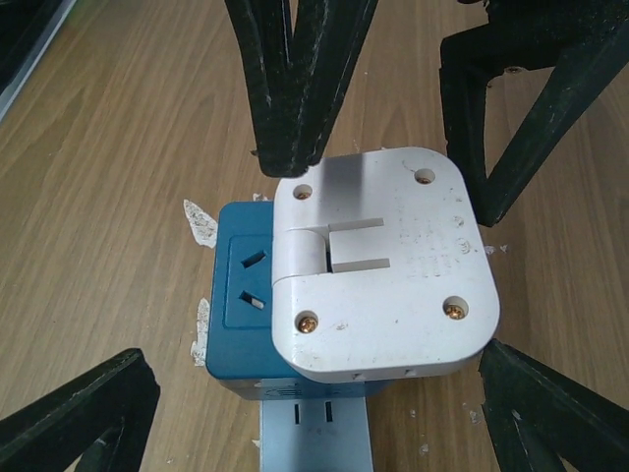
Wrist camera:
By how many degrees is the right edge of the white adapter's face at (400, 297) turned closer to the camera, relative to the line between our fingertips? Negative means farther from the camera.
9
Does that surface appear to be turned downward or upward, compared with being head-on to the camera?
Up.
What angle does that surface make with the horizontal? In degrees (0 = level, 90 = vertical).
11°.
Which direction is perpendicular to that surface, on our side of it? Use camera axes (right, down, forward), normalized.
(-0.17, -0.47, -0.87)
